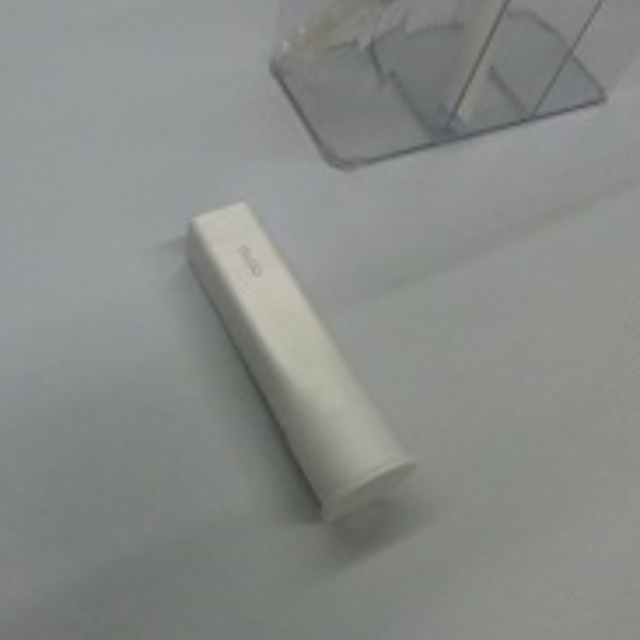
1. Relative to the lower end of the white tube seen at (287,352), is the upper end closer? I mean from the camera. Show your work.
Ends: upper (206,213); lower (373,499)
Axis, lower to upper (right, down, forward): [-0.49, -0.78, 0.39]
Result: No
